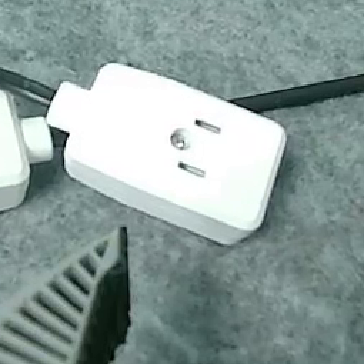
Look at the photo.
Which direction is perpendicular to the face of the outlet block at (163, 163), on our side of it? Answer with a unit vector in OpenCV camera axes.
(0.06, -0.24, -0.97)
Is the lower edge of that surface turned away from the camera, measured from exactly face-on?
Nope.
